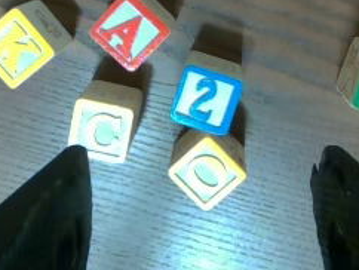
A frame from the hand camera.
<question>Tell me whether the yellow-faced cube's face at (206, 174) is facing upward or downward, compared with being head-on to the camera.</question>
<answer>Down</answer>
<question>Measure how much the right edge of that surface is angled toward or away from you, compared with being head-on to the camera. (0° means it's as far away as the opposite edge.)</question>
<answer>2° toward</answer>
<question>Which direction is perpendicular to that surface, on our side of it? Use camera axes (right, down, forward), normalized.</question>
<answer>x=-0.09, y=0.40, z=-0.91</answer>
